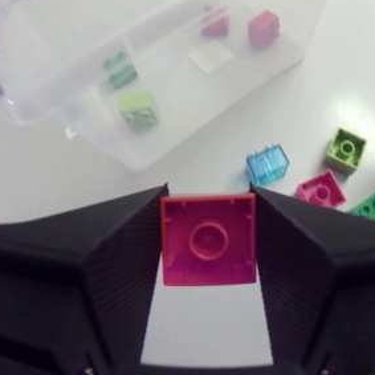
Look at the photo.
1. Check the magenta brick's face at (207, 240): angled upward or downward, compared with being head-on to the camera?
Down.
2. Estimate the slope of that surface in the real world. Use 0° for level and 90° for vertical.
30 deg.
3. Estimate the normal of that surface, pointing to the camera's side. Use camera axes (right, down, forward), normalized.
(0.01, 0.21, -0.98)
